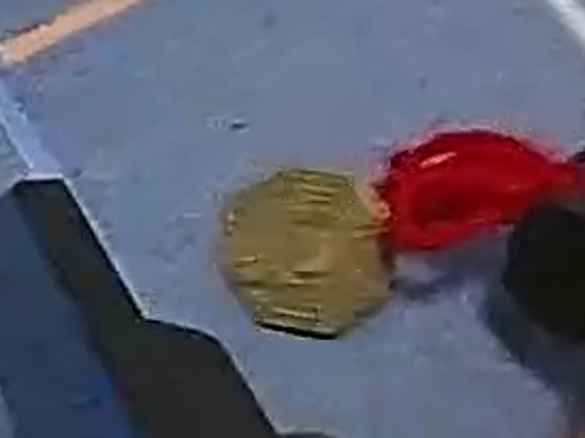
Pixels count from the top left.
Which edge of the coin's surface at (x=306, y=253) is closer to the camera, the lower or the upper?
the lower edge
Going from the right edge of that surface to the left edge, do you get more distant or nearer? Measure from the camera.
nearer
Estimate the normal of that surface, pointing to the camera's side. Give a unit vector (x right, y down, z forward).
[0.30, -0.47, -0.83]
